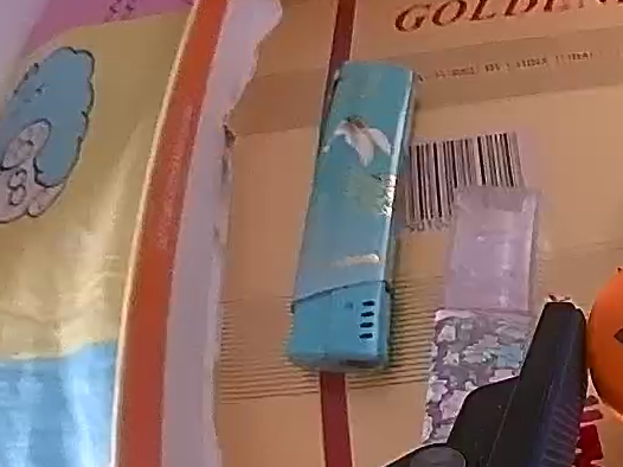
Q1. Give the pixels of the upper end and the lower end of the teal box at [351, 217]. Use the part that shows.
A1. [379, 61] and [332, 373]

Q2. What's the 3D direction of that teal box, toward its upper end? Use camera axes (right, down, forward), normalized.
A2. (0.17, -0.87, 0.45)

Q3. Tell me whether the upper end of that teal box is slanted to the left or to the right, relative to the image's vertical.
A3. right

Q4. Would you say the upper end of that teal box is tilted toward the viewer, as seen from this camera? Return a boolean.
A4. false

